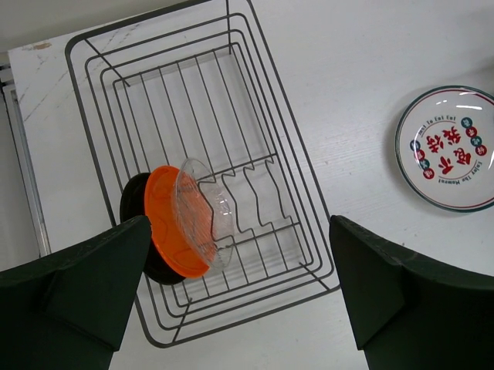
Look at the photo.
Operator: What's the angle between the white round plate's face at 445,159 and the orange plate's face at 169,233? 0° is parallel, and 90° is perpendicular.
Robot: 68°
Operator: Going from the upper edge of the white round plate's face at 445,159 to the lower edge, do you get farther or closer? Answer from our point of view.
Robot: Closer
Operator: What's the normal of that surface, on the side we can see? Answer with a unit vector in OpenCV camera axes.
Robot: (-0.01, -0.10, -0.99)
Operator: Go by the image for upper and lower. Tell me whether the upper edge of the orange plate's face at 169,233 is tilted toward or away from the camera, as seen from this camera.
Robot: Away from the camera
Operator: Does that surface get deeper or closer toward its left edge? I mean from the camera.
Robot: Closer
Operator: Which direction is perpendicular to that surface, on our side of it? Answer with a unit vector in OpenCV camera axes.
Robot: (0.87, -0.34, -0.35)
